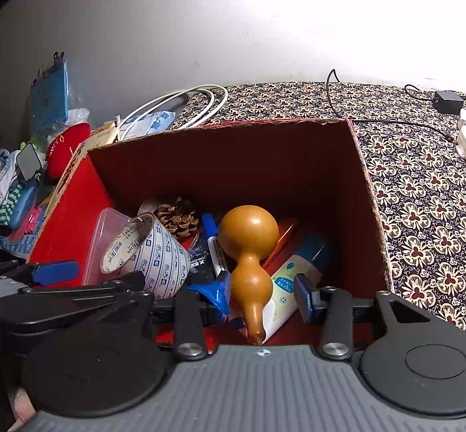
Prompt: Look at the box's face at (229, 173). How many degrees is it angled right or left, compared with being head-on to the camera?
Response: 12° left

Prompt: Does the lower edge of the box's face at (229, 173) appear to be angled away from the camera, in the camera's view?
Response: Yes

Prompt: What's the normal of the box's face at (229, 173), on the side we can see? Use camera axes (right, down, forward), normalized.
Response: (-0.15, 0.74, -0.65)

